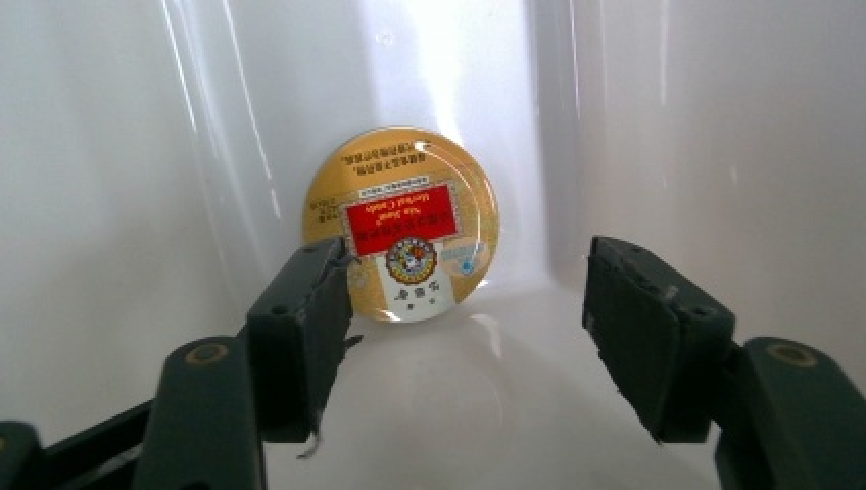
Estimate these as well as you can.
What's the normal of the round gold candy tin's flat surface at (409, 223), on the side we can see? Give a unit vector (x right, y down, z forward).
[0.15, 0.21, -0.97]

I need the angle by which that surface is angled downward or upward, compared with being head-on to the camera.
down by 9 degrees

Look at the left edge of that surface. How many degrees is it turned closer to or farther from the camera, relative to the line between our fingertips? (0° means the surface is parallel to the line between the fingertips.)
closer by 9 degrees

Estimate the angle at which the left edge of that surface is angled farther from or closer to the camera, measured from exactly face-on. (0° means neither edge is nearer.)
closer by 6 degrees

